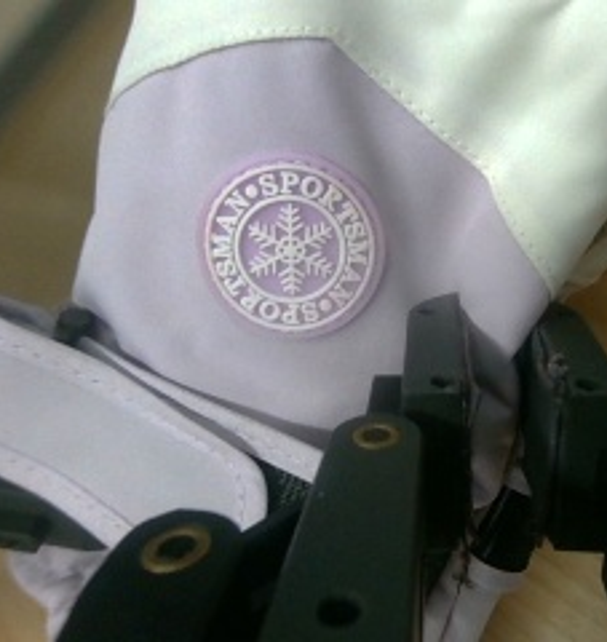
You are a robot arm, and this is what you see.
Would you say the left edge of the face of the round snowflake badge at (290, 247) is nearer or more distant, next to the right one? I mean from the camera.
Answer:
more distant
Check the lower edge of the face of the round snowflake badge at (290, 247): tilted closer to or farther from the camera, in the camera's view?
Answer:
farther
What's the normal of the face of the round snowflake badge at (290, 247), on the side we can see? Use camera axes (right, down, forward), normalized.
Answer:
(-0.22, 0.29, -0.93)
